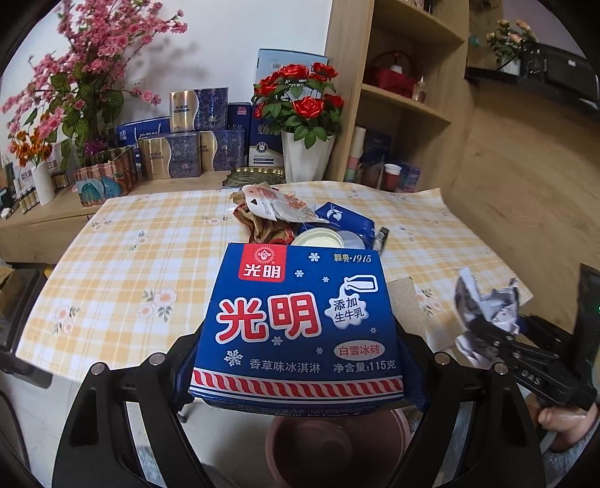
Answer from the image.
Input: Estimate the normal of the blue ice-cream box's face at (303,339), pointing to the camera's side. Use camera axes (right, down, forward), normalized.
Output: [0.07, -0.73, -0.68]
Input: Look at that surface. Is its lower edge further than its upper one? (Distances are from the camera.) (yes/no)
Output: No
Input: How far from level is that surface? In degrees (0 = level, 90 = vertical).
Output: 8 degrees
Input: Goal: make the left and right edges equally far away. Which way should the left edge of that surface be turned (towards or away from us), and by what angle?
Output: Turn it 5 degrees away from us
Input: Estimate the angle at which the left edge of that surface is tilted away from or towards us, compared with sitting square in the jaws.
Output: 3 degrees towards us
